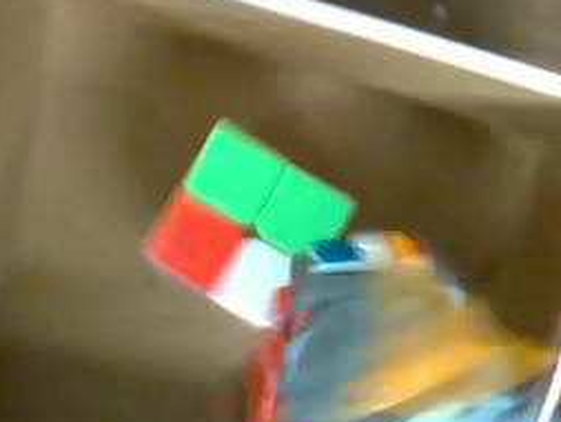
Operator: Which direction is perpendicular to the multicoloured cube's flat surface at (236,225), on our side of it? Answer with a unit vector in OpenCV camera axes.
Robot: x=-0.07, y=0.07, z=-1.00
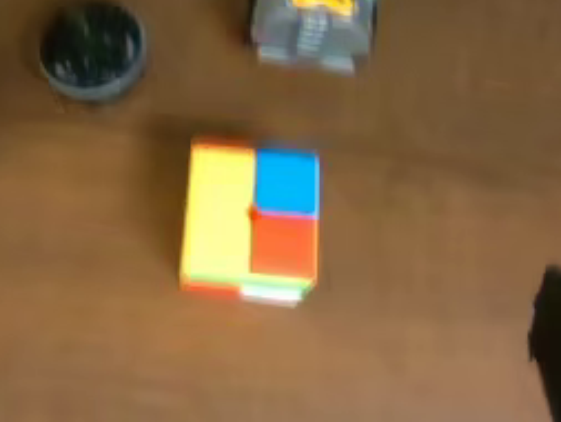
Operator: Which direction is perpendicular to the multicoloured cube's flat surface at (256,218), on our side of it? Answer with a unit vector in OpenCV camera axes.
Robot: x=0.12, y=-0.19, z=-0.97
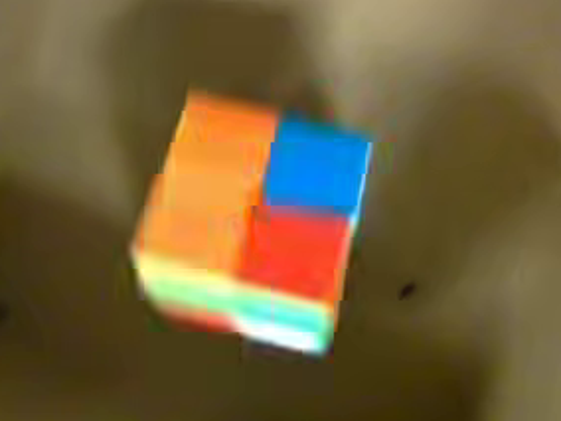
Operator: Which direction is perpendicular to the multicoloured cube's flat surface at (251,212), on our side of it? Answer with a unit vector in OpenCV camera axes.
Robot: x=0.00, y=-0.29, z=-0.96
